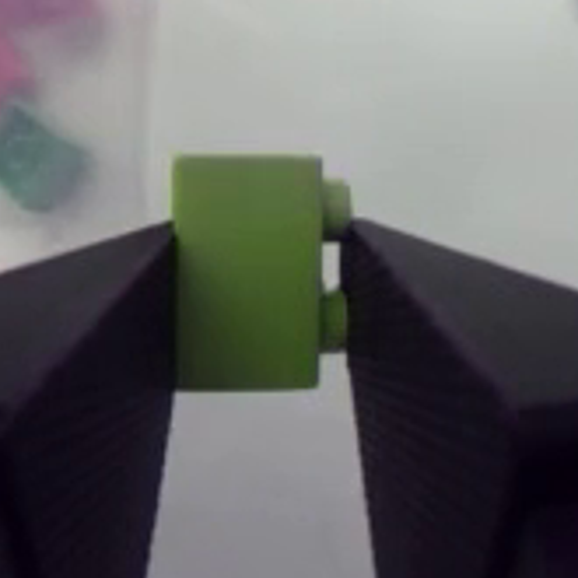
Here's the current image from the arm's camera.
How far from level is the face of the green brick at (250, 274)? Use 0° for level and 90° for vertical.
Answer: 25 degrees
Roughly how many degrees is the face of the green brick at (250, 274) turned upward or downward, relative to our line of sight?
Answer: 8 degrees down
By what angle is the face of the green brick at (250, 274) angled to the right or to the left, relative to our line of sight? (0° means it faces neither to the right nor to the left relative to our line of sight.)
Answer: 2 degrees right
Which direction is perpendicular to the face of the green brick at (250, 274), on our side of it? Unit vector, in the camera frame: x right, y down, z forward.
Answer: [0.07, 0.15, -0.99]
